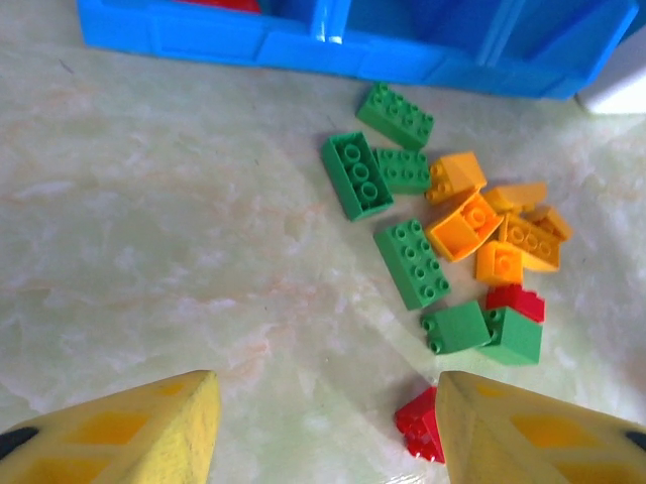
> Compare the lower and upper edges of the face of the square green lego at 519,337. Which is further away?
upper
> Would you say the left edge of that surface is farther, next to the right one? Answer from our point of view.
no
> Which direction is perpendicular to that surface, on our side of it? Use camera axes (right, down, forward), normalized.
(0.36, -0.29, -0.88)
